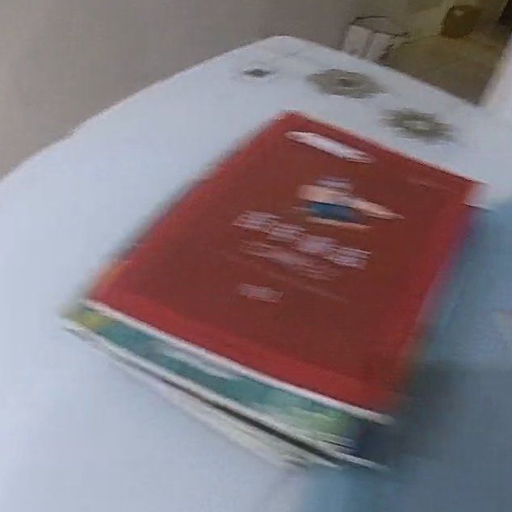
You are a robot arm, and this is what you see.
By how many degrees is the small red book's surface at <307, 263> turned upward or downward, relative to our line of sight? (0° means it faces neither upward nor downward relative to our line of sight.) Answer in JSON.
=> {"direction": "up", "degrees": 46}
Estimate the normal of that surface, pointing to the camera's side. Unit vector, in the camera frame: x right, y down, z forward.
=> [0.03, -0.73, -0.68]
